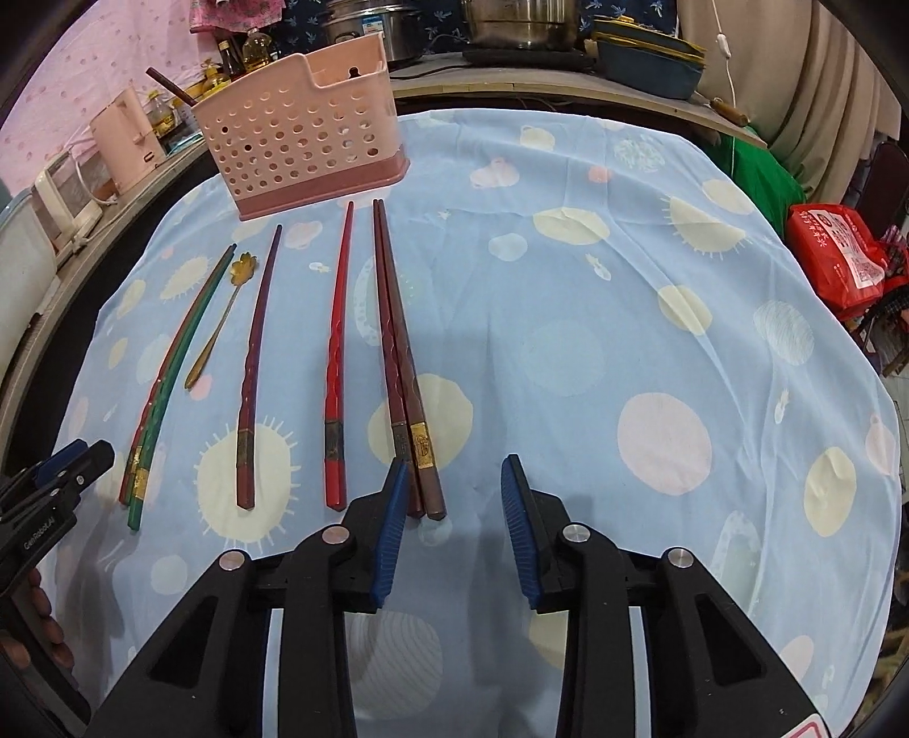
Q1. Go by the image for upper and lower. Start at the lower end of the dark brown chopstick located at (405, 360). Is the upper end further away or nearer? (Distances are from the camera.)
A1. Further away

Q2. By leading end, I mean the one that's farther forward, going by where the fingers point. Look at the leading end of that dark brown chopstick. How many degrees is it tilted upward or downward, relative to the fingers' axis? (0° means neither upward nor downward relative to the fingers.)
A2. Upward by 42°

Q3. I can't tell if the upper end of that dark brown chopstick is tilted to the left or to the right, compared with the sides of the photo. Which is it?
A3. To the left

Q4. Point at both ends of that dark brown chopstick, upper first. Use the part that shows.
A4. (379, 200) and (438, 520)

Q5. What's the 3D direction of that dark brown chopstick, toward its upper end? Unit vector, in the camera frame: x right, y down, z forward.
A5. [-0.23, -0.80, 0.56]

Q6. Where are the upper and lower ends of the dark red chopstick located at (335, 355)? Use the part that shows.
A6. (351, 201) and (336, 511)

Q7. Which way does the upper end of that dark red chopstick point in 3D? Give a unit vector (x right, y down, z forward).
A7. [-0.16, -0.81, 0.57]

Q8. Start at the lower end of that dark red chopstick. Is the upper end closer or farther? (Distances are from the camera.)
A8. Farther

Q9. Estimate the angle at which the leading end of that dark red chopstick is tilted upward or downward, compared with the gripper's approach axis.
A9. Upward by 42°

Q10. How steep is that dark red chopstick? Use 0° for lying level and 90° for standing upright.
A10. 1°

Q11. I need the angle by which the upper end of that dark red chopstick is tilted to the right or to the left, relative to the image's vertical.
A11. To the right by 3°

